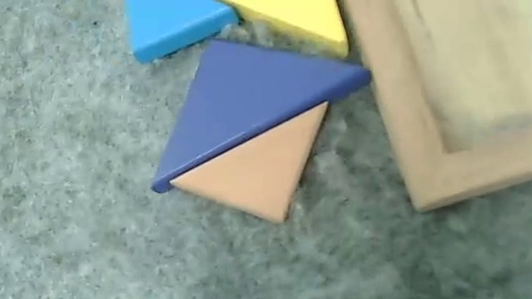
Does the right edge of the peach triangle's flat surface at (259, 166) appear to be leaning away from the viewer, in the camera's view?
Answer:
no
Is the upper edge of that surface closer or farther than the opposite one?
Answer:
farther
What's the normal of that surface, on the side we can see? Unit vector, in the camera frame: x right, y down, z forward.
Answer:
[-0.20, -0.26, -0.94]
